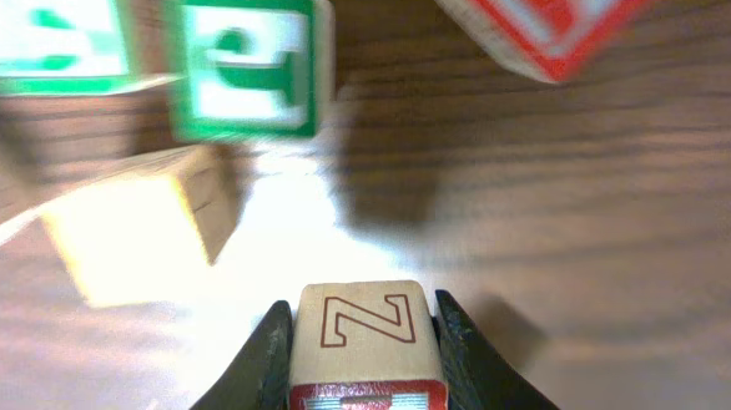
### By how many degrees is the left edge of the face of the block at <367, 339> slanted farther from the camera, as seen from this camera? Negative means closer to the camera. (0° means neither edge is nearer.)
-2

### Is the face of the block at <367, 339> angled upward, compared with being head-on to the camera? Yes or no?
Yes

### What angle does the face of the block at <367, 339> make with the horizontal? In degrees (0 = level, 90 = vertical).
85 degrees

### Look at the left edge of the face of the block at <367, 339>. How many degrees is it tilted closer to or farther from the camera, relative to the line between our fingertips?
0 degrees

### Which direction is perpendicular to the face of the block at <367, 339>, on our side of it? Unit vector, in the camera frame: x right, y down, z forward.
[0.02, -0.86, -0.50]

